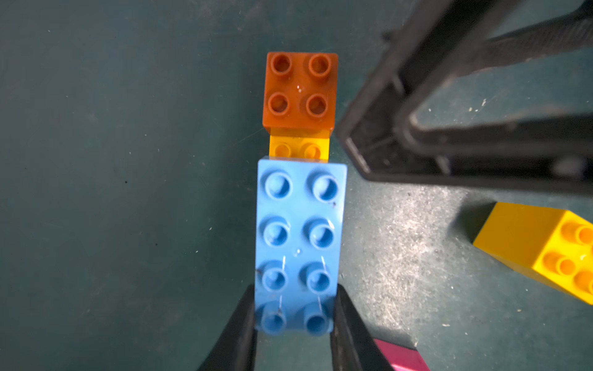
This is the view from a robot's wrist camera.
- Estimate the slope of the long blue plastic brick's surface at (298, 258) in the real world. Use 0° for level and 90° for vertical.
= 7 degrees.
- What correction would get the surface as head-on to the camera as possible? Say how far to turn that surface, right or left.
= Turn it left by 2 degrees.
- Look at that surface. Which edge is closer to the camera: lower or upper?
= Upper.
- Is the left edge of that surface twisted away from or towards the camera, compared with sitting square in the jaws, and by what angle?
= Towards by 1 degree.
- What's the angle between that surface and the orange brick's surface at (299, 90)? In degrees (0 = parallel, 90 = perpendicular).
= 4 degrees.
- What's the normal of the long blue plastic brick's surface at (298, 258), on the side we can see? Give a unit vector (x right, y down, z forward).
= (0.02, 0.12, -0.99)
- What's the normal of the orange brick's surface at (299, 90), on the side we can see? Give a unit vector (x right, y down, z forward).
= (-0.03, 0.08, -1.00)
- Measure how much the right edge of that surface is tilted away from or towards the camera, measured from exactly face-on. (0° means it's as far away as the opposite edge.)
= Towards by 1 degree.
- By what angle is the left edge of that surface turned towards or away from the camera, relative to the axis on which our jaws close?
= Away by 3 degrees.
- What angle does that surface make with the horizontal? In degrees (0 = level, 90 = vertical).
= 3 degrees.
